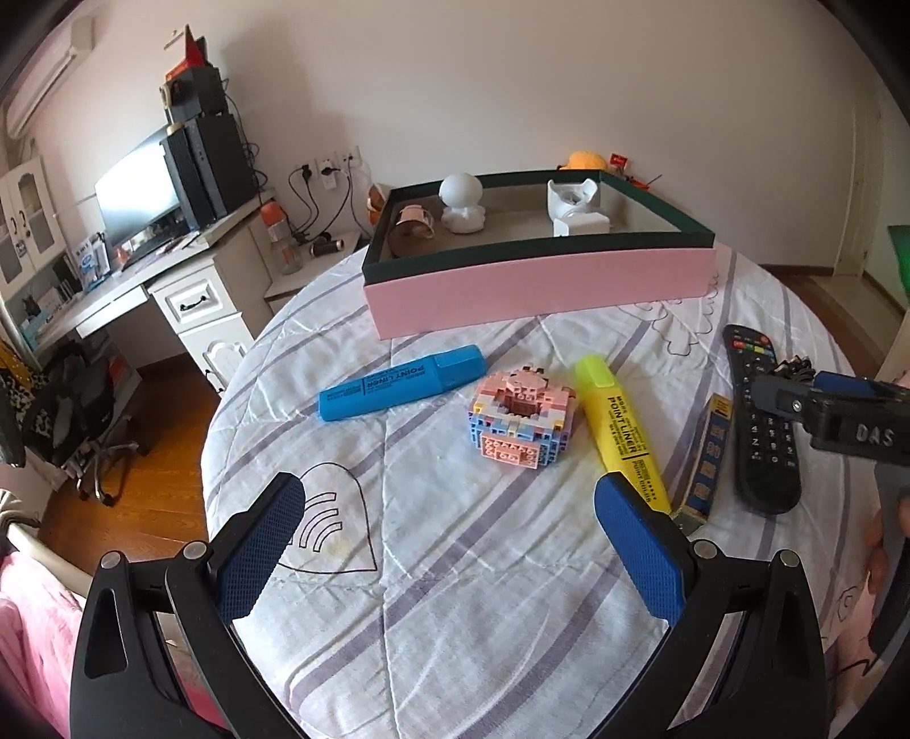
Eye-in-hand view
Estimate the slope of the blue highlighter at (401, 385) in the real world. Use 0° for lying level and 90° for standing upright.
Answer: 2 degrees
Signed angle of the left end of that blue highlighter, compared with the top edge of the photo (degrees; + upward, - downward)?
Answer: -16
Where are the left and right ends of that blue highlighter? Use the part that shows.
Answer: (317, 410) and (484, 360)
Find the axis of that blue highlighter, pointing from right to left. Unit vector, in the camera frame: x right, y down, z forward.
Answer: [-0.96, 0.28, -0.09]
